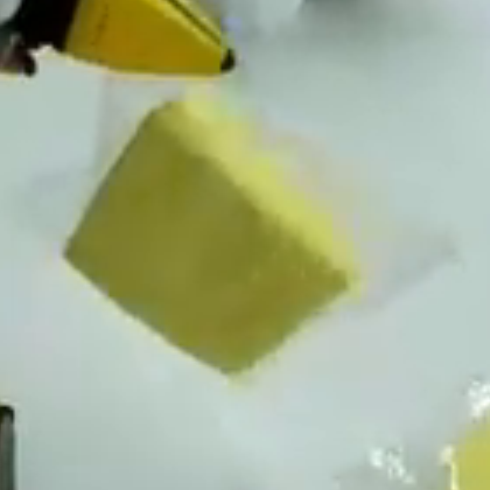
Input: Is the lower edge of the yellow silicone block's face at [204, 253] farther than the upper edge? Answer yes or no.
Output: yes
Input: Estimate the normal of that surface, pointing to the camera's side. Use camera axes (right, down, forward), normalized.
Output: x=-0.23, y=0.35, z=-0.91
